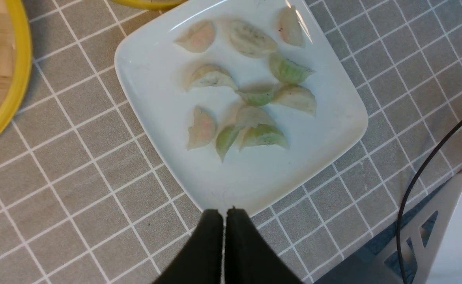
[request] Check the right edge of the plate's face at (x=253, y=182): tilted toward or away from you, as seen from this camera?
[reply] away from me
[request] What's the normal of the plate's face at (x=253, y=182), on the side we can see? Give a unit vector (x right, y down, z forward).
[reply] (0.25, -0.11, -0.96)
